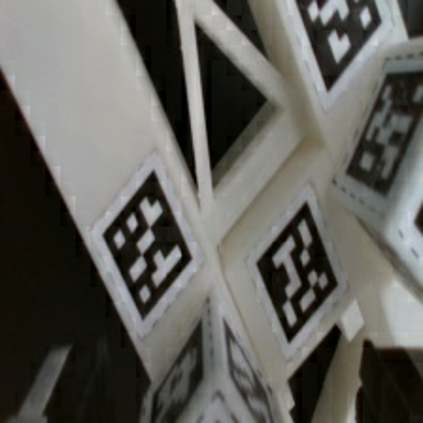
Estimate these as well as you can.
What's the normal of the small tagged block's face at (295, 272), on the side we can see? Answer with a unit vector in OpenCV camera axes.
(0.05, 0.21, -0.98)

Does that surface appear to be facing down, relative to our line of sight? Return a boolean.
true

